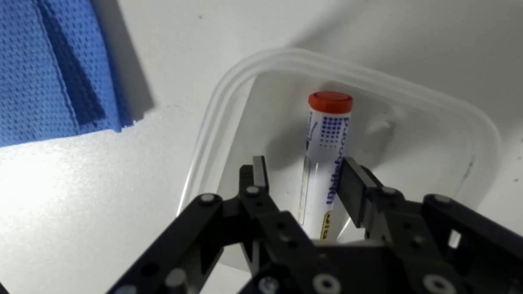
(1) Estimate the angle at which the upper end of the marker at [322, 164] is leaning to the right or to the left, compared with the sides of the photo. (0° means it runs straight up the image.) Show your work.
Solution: Ends: upper [333, 91]; lower [311, 238]
Result: 8 deg right.
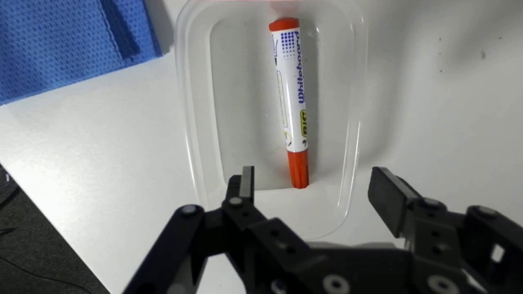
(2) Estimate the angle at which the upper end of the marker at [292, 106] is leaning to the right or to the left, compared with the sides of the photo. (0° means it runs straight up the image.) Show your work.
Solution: Ends: upper [284, 18]; lower [300, 188]
Result: 5 deg left.
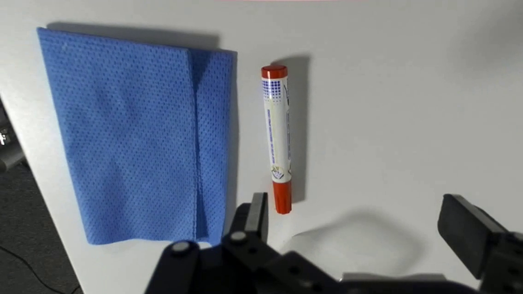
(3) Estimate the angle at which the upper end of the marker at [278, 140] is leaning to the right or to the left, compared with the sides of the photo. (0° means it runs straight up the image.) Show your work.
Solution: Ends: upper [274, 65]; lower [283, 213]
Result: 4 deg left.
